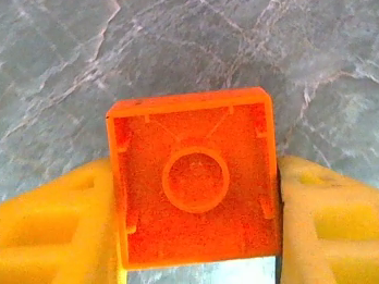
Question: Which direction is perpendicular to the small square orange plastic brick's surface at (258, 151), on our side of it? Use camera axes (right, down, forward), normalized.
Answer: x=-0.08, y=0.22, z=-0.97

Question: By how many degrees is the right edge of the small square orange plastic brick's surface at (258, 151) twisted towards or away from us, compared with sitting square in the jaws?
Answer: 2° towards

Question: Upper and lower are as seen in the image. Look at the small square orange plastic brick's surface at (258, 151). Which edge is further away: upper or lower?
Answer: lower

